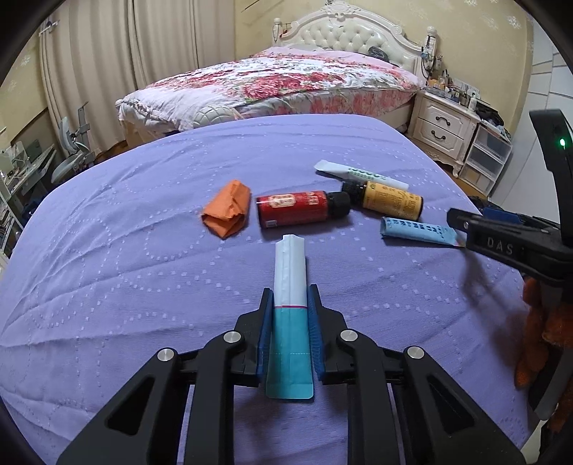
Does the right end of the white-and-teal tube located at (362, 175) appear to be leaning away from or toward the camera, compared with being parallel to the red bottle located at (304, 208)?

Toward

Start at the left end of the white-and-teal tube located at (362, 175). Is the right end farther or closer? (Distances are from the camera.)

Closer

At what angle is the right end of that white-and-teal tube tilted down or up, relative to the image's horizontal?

Down by 13 degrees

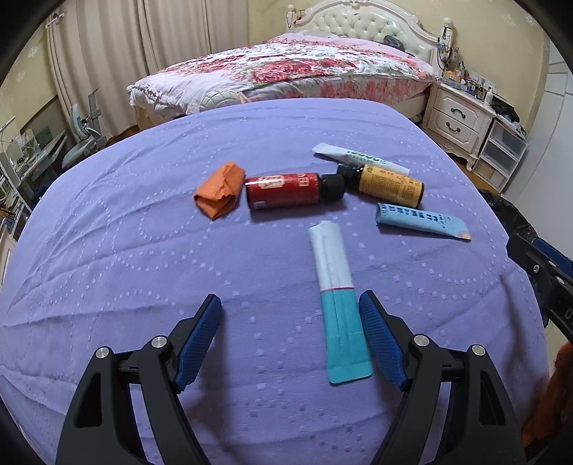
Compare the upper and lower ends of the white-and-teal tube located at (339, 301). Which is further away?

Upper

